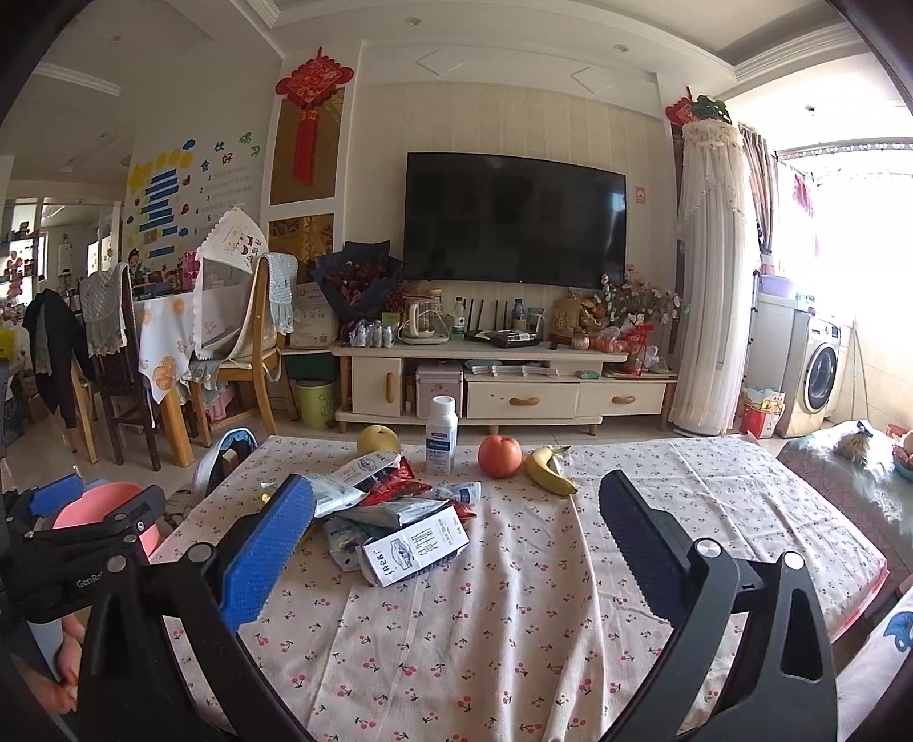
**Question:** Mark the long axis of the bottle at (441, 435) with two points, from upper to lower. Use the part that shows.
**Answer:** (443, 395) and (438, 475)

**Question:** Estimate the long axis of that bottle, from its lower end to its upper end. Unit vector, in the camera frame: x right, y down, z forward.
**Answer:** (0.07, -0.98, -0.18)

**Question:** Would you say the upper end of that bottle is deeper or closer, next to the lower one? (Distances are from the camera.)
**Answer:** Closer.

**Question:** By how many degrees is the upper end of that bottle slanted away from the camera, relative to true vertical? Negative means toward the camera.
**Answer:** 6

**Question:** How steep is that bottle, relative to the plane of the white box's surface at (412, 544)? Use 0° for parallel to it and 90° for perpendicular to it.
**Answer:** 36°.

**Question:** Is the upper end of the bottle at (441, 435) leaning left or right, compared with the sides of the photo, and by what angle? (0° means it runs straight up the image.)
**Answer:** 3° right.

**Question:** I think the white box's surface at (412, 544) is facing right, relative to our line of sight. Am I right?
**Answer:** Yes.

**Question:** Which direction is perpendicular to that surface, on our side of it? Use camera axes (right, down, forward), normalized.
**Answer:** (0.52, -0.42, -0.74)

